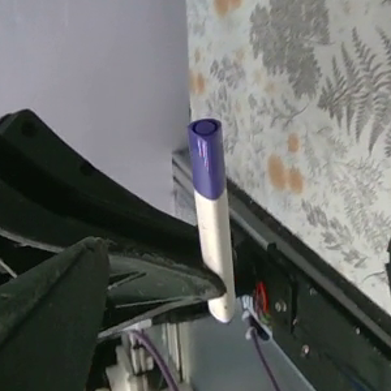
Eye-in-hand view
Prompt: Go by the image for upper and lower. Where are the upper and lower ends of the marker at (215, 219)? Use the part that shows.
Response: (199, 119) and (231, 322)

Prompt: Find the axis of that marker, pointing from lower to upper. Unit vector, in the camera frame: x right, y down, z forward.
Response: (-0.13, -0.69, -0.72)

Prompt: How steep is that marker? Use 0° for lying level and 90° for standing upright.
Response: 13°

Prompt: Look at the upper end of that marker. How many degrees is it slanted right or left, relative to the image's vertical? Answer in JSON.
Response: {"direction": "left", "degrees": 9}

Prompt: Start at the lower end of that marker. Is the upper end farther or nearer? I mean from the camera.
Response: Nearer

